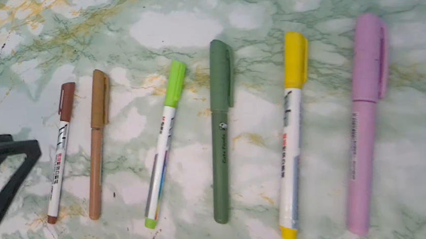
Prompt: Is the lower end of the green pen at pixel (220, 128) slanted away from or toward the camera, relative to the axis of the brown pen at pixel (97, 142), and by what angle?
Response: 0°.

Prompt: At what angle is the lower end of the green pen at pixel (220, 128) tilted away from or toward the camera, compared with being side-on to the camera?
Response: Toward by 7°.

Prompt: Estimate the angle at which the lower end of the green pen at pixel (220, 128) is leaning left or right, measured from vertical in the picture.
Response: 0°.

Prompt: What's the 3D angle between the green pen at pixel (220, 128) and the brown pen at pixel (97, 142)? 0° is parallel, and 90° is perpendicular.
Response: 1°.

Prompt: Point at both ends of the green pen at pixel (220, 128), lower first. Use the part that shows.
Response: (220, 223) and (220, 39)

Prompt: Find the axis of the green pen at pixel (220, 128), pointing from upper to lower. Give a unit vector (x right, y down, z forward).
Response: [-0.03, 0.99, -0.13]

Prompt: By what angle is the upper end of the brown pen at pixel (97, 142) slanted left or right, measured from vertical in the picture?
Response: Right by 3°.

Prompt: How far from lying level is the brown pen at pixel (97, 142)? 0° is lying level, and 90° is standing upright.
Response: 1°.

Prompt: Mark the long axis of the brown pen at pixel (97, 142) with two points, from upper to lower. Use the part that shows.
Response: (101, 70) and (93, 219)

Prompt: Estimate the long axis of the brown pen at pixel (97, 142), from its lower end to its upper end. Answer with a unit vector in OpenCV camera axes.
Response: [0.01, -0.99, 0.13]

